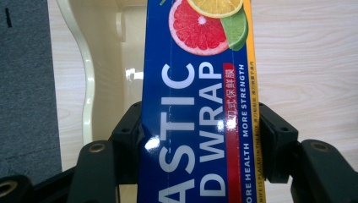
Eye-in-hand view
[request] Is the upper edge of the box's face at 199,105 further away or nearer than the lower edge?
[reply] Further away.
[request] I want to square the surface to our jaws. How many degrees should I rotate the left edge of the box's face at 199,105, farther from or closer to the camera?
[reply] 0 deg.
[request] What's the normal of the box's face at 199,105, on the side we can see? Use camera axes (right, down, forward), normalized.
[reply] (0.00, -0.20, -0.98)
